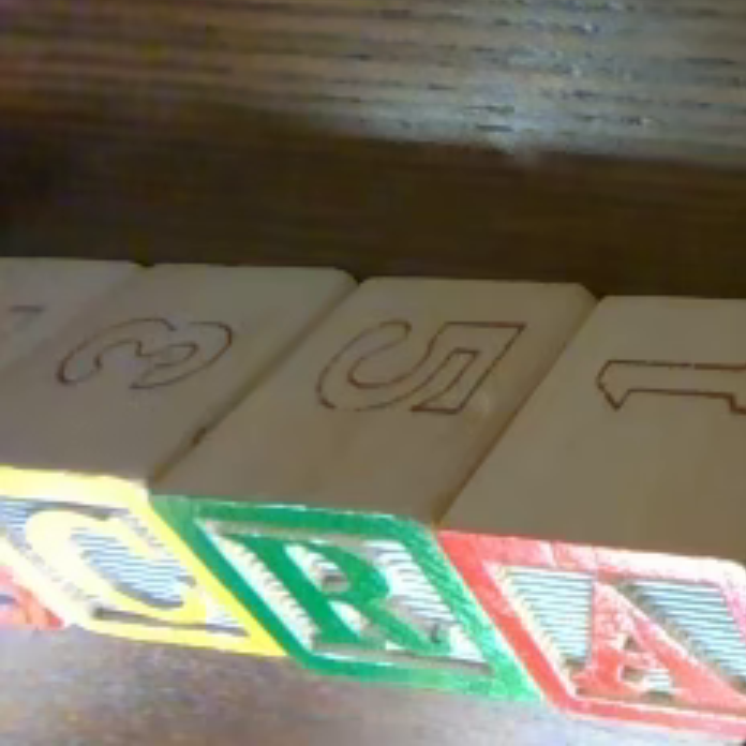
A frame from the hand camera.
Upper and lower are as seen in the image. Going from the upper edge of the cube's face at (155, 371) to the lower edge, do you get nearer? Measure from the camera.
Yes
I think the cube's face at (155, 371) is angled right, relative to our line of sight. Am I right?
No
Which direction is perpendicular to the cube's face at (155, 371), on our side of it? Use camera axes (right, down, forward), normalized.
(-0.37, -0.73, -0.57)
